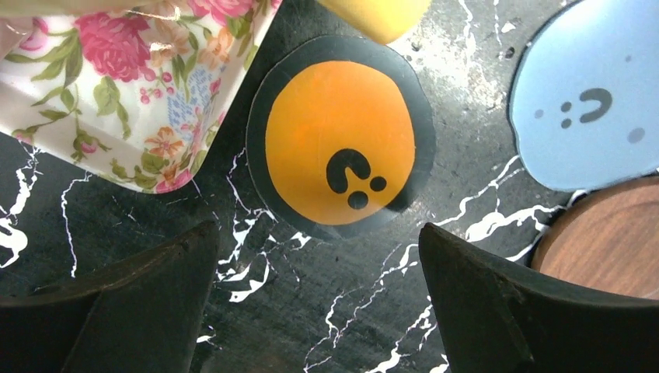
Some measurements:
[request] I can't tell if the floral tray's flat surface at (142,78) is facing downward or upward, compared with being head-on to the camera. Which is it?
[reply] downward
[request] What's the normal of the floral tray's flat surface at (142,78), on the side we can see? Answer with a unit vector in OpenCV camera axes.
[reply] [0.03, 0.43, -0.90]
